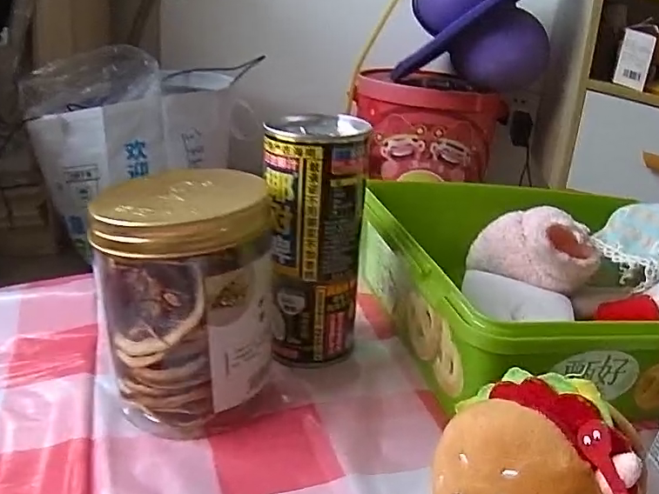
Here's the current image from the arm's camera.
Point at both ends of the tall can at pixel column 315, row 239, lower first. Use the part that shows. column 314, row 366 and column 317, row 114
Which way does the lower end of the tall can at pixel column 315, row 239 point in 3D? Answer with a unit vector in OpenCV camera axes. [-0.02, 0.92, 0.38]
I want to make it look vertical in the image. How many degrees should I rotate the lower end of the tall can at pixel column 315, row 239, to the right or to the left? turn it to the right by 1°
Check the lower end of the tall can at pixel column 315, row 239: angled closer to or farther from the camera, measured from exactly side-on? farther from the camera
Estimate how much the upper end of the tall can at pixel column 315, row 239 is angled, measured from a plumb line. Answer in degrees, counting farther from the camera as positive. 1
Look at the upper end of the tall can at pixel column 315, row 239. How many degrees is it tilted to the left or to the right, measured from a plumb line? to the left by 2°
